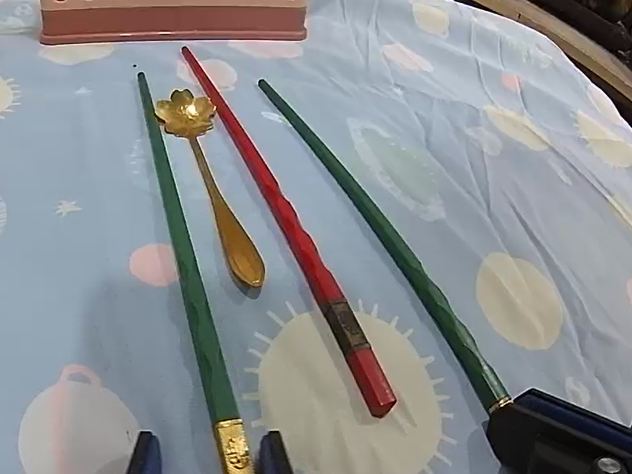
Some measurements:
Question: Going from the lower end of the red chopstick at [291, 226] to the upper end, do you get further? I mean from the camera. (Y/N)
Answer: Y

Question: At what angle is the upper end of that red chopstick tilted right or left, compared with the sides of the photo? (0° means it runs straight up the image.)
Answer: Left by 29°.

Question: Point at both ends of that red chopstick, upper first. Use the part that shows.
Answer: [183, 47] and [387, 414]

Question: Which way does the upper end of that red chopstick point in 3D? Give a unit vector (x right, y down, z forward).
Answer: (-0.40, -0.70, 0.59)

